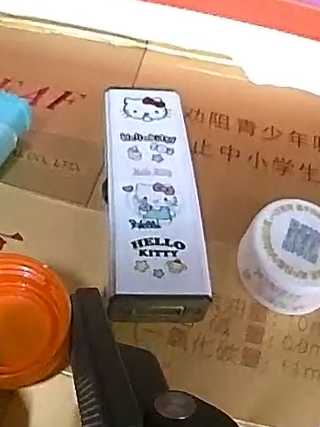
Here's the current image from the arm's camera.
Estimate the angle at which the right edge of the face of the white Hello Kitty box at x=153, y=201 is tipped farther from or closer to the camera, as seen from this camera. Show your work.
Normal (right, down, forward): (0.10, -0.63, -0.77)
Result: 7 degrees farther from the camera
